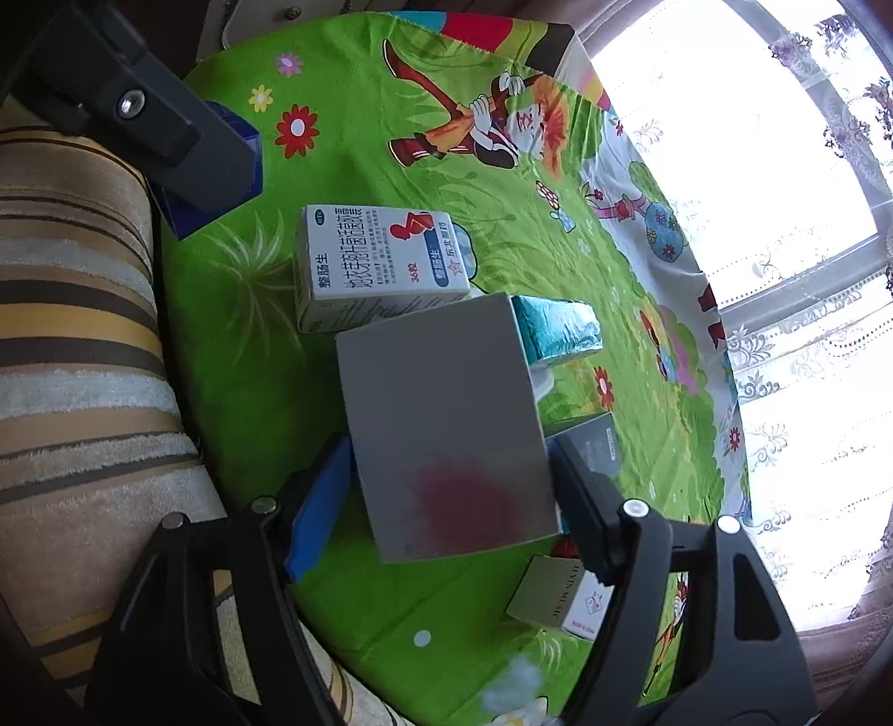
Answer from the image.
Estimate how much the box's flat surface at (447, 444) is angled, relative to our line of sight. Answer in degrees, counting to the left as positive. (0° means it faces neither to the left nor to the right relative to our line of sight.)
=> 6
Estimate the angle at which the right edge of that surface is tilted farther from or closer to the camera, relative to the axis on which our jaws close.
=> closer to the camera by 6°
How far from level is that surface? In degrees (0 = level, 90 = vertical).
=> 41°
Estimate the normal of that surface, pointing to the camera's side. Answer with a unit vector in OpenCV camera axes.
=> x=-0.11, y=-0.13, z=-0.99
